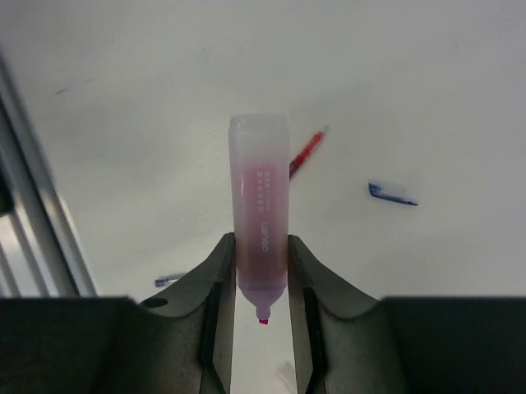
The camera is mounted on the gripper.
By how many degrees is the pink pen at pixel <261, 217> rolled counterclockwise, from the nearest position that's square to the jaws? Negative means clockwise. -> -1
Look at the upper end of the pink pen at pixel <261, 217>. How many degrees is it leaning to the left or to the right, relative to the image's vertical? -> 0°
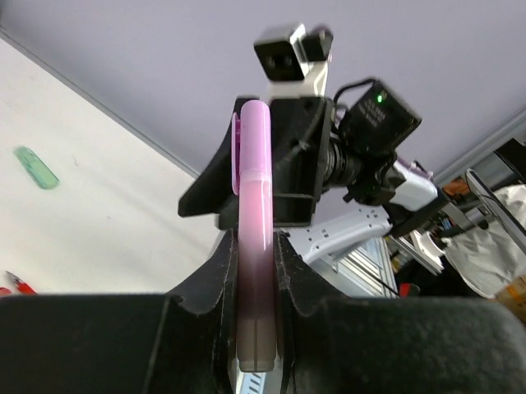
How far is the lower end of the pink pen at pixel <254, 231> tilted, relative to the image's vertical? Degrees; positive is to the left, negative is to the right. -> -2
